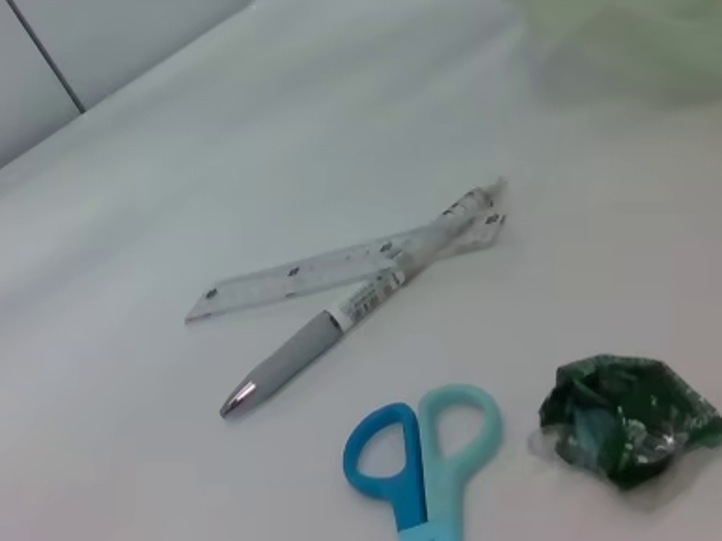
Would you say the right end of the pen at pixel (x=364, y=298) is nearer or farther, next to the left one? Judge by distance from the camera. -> Farther.
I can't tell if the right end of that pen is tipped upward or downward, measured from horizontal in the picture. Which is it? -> Upward.
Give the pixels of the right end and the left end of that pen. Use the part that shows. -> (x=503, y=183) and (x=222, y=416)
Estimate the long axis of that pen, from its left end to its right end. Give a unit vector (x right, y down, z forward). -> (0.75, -0.61, 0.27)
